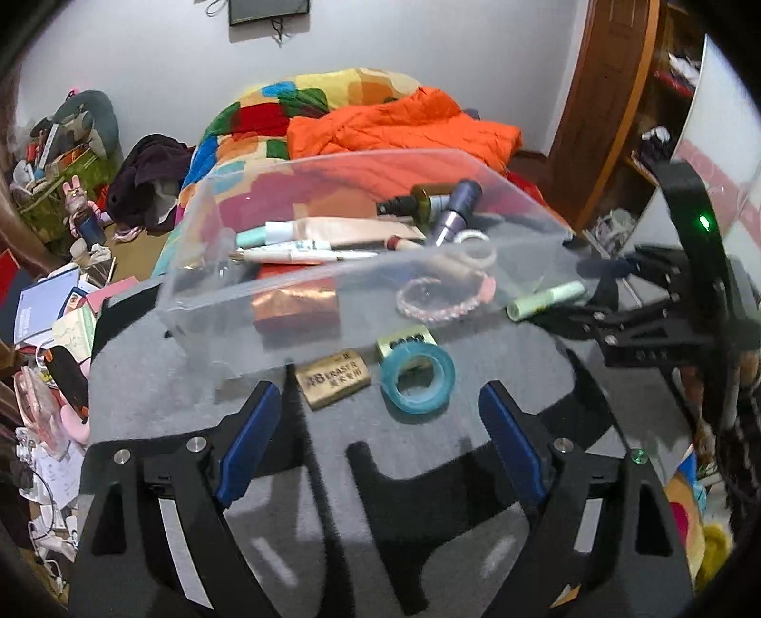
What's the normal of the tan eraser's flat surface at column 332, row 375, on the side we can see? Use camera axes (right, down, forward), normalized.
x=0.06, y=-0.63, z=-0.78
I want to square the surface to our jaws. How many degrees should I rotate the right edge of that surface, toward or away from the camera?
turn it toward the camera by 2 degrees
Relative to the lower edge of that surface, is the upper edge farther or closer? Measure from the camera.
farther
